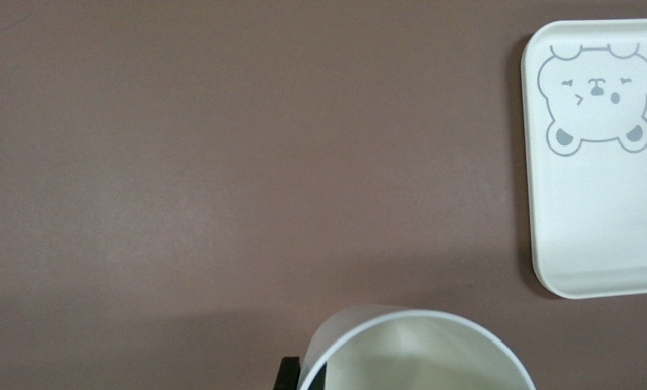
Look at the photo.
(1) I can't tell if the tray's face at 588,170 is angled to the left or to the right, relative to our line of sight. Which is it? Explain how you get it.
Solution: Normal (right, down, forward): [0.08, -0.13, -0.99]
Result: Right.
